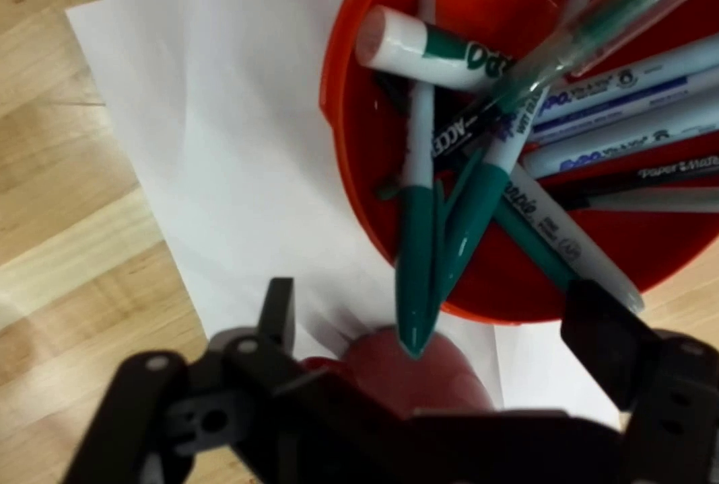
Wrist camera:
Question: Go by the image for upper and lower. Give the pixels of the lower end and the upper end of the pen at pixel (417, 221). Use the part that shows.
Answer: (411, 357) and (422, 81)

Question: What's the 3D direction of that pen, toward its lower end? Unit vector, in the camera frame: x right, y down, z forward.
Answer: (-0.07, 0.95, -0.32)

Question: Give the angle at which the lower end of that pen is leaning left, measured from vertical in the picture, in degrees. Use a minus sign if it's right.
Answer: 2

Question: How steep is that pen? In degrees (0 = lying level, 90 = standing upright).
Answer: 39 deg

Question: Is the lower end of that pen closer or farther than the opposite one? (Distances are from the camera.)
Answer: Closer

